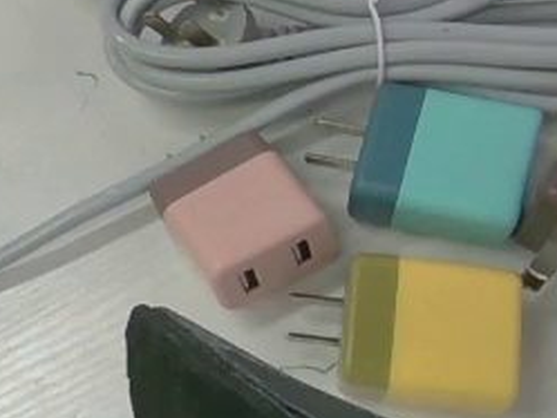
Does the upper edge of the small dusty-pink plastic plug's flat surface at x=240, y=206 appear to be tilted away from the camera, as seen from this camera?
yep
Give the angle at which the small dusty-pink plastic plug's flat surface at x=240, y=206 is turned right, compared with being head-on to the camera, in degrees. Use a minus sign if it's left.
-7
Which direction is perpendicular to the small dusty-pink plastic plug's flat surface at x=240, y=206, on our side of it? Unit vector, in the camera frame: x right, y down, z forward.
[-0.08, -0.48, -0.87]
